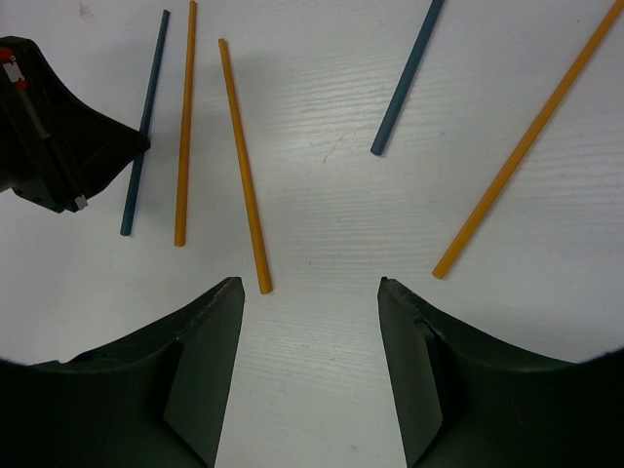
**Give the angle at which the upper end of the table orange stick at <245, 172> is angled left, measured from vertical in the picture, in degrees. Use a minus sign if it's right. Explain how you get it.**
Ends: upper <222, 38>; lower <267, 293>
Result: 10

